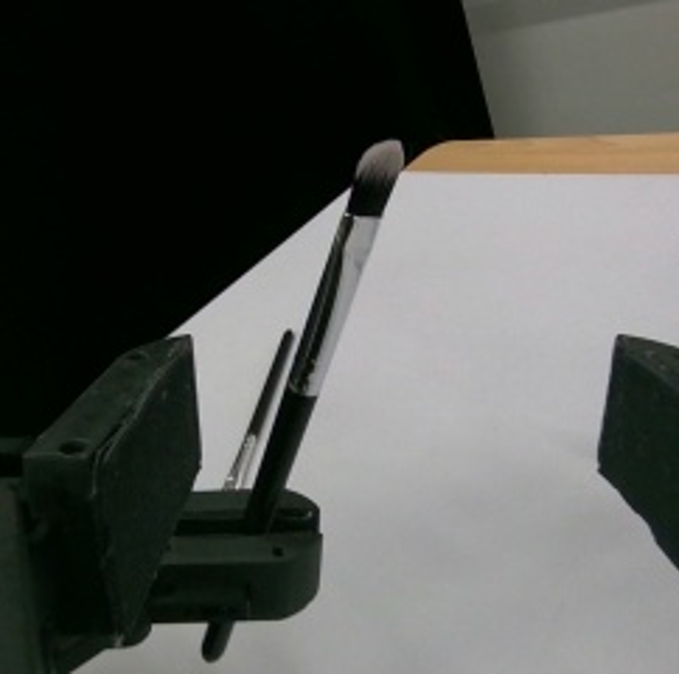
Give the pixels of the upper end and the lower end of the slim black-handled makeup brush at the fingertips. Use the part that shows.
(x=389, y=139) and (x=251, y=533)
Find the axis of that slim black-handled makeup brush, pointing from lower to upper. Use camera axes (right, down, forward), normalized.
[0.30, -0.81, -0.50]
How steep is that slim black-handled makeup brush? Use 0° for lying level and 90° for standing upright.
49°
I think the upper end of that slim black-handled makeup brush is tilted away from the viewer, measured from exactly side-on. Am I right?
no
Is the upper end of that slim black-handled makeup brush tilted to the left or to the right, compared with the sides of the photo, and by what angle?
19° right
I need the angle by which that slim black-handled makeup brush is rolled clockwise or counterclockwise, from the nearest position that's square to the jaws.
18° CW
